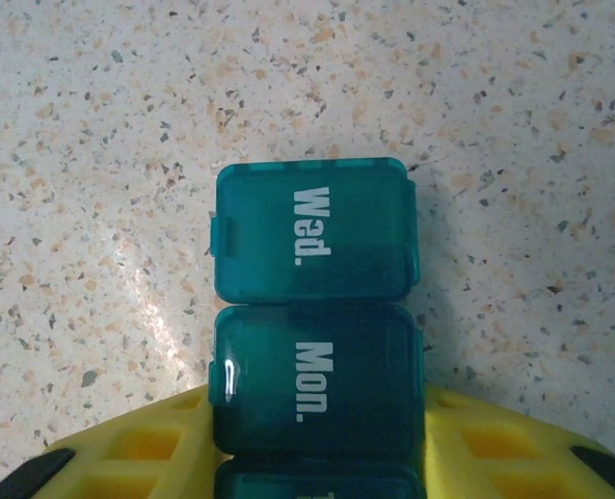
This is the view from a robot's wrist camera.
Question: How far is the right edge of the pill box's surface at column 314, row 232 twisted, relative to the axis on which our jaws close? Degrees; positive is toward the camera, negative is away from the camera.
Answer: 6

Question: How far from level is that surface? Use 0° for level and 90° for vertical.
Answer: 1°.

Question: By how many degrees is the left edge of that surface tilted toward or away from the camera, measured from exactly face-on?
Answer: 7° away.

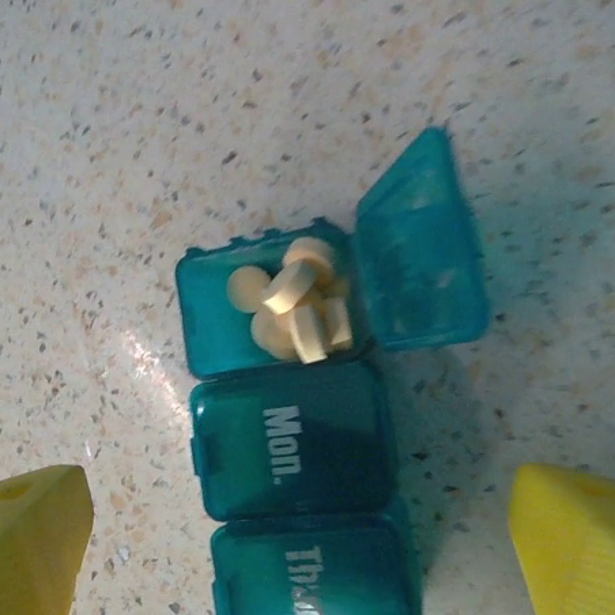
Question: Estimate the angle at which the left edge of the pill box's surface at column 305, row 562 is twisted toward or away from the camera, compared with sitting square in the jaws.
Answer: 14° away.

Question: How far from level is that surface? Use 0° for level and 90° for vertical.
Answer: 4°.

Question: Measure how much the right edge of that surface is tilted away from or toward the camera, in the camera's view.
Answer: 15° toward.

